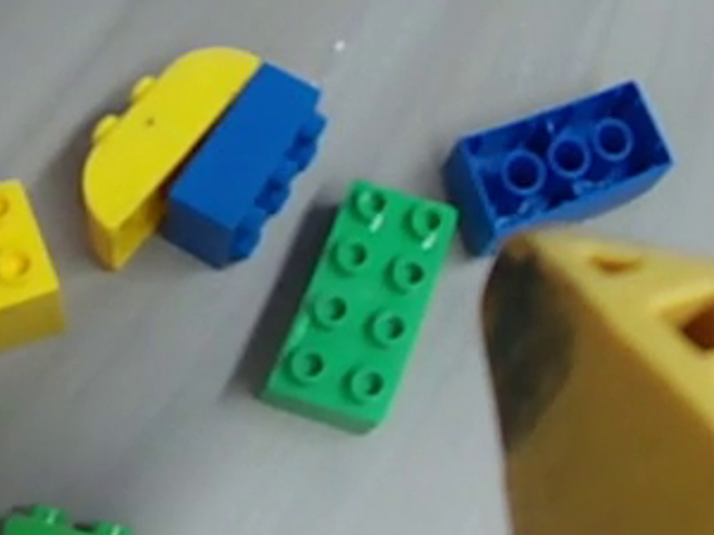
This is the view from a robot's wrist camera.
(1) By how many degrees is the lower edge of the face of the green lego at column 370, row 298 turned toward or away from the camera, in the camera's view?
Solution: 19° toward.
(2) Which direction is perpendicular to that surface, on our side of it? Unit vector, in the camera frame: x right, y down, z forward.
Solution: (0.17, -0.34, -0.92)
